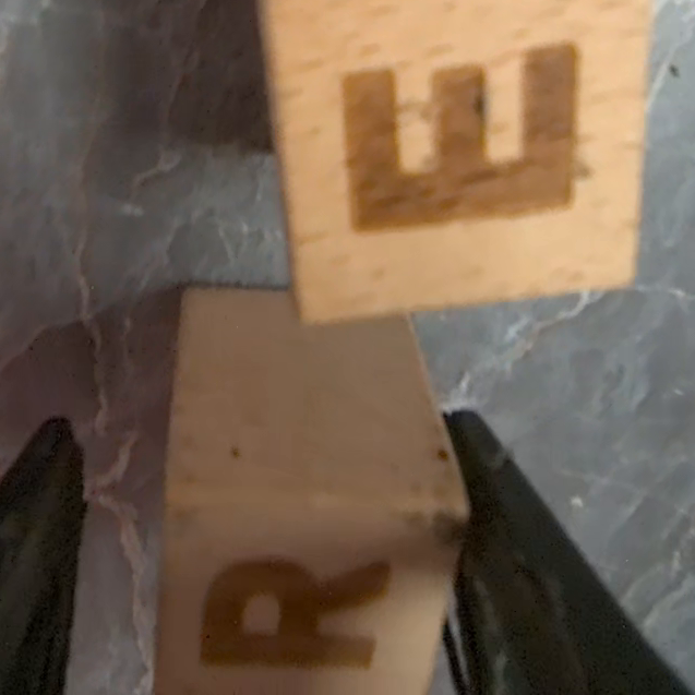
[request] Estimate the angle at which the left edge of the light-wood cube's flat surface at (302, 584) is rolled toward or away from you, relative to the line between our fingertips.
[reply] toward by 1°
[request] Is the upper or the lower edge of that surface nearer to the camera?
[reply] upper
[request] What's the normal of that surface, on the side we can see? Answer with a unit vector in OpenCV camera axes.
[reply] (0.12, 0.63, -0.77)
